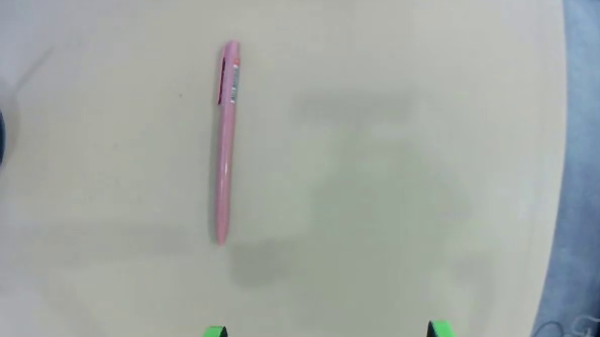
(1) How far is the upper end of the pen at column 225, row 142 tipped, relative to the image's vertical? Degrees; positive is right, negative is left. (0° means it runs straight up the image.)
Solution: 3
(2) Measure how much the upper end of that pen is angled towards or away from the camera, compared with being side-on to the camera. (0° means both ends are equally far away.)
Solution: 0 degrees
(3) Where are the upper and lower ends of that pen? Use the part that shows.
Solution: column 233, row 40 and column 223, row 244
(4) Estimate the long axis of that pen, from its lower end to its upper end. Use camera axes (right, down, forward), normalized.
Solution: (0.06, -1.00, -0.05)
